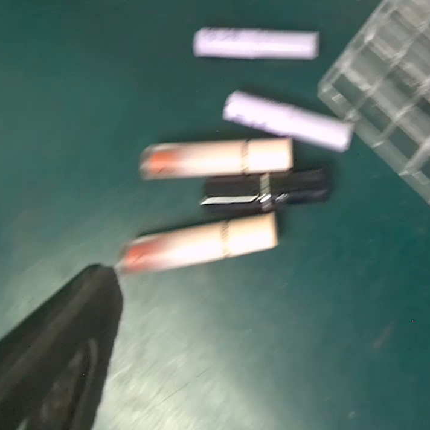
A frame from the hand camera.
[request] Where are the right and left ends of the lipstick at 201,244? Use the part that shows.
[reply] 277,229 and 116,260
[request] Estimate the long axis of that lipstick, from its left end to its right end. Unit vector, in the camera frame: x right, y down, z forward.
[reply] [0.96, -0.14, -0.25]
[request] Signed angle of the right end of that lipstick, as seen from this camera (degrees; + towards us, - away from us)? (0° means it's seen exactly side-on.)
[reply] 17
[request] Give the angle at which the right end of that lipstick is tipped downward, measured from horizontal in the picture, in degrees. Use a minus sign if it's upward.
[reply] -11
